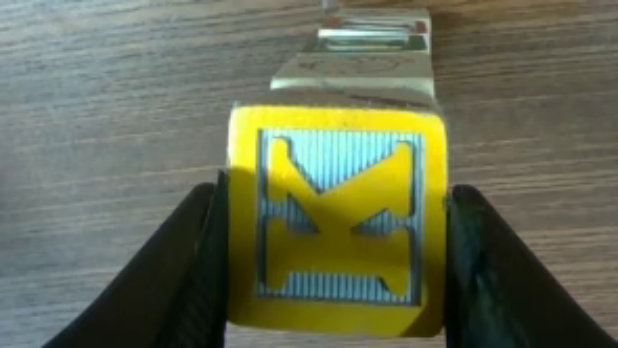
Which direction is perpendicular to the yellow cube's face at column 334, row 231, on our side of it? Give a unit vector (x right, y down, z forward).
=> (-0.14, 0.24, -0.96)
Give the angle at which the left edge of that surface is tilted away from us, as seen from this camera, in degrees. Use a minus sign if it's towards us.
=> 6
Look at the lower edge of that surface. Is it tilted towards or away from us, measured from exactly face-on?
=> away from us
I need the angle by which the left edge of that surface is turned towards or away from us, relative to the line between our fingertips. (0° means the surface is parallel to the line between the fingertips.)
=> 5° away from us
